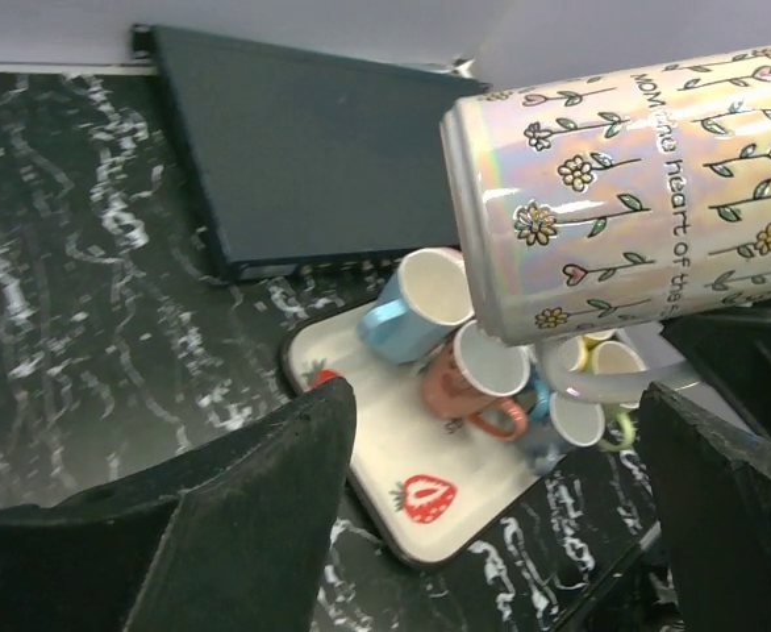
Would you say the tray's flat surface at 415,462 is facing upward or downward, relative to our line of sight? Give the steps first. Normal (right, down, forward): [0.40, -0.47, -0.79]
Result: Up
